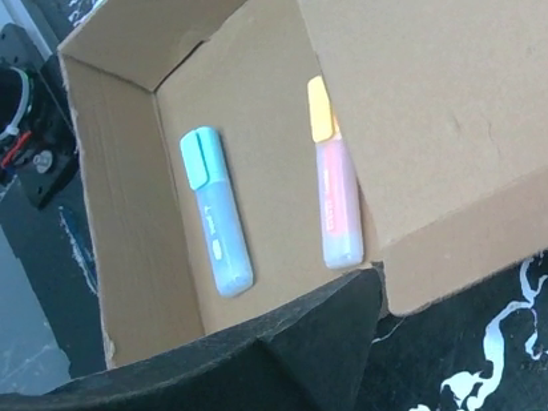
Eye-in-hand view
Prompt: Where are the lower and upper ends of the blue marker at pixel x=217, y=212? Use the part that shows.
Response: x=240, y=294 and x=194, y=127

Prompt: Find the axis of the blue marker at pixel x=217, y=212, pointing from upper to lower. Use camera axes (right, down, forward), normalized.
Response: [0.24, 0.87, -0.43]

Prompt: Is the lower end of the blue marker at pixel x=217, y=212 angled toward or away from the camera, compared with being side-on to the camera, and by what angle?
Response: 26 deg toward the camera

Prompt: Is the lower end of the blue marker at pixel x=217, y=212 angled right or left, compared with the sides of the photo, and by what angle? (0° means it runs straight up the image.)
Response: 15 deg right

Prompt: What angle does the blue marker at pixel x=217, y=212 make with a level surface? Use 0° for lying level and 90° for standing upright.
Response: 4 deg

